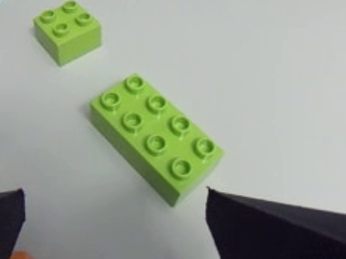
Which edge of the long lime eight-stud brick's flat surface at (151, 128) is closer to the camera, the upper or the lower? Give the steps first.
Normal (right, down, forward): (0.13, -0.51, -0.85)
Result: The lower edge
